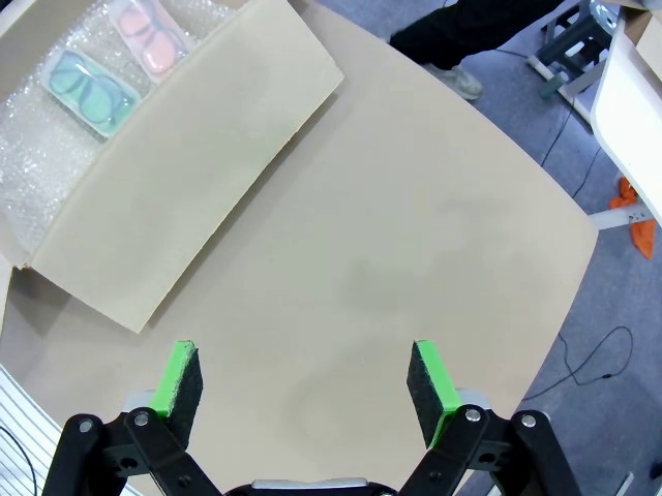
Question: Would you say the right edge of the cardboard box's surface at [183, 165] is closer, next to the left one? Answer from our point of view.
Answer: no

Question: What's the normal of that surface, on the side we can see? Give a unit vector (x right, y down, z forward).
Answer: [0.60, 0.29, -0.75]

